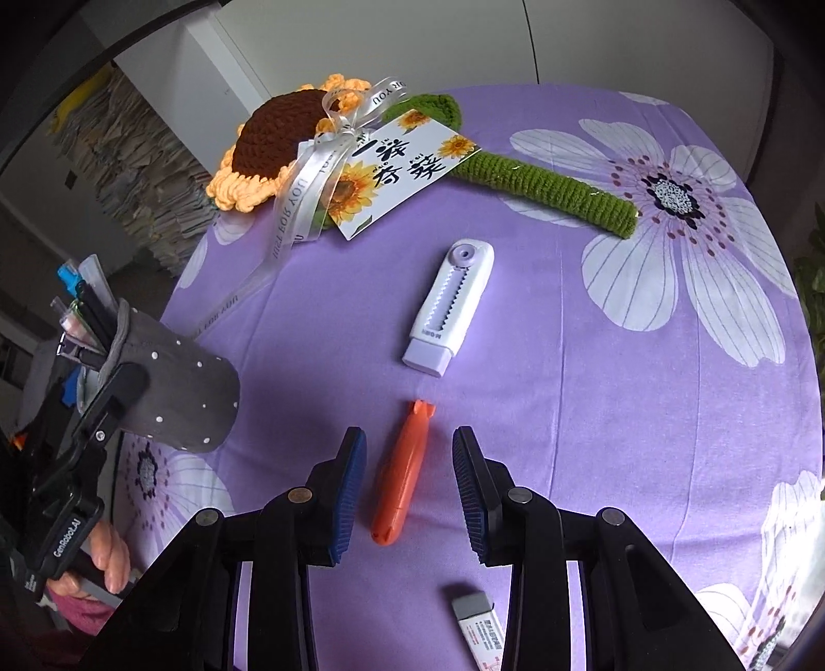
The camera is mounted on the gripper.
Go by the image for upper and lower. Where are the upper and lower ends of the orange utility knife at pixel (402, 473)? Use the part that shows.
(423, 400) and (380, 545)
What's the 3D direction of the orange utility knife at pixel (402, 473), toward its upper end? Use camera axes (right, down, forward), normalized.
(0.27, -0.88, 0.40)
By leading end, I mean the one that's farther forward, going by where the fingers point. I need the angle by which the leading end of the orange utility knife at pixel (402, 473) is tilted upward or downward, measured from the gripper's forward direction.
up by 54°
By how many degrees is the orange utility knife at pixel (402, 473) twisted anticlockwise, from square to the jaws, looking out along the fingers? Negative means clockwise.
-19
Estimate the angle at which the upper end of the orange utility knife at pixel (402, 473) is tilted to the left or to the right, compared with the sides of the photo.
right by 16°
